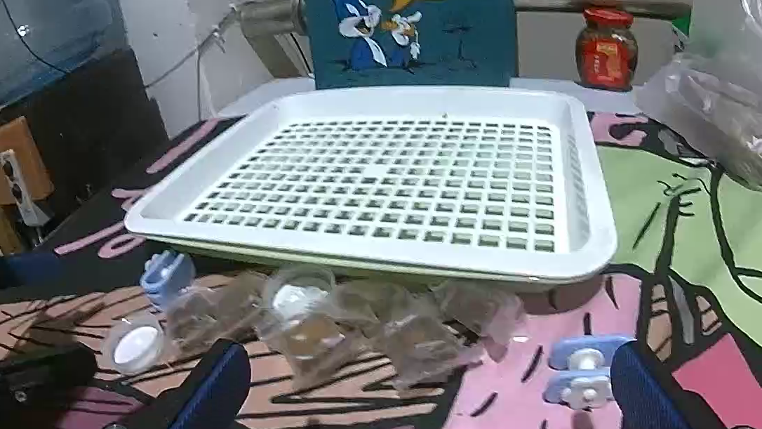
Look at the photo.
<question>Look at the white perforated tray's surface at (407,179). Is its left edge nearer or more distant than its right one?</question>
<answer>More distant</answer>
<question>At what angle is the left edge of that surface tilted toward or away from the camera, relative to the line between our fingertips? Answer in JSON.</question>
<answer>{"direction": "away", "degrees": 5}</answer>
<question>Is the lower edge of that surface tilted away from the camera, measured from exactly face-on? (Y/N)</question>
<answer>N</answer>
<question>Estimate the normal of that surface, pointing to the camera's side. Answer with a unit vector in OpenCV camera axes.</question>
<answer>x=-0.14, y=-0.83, z=-0.54</answer>
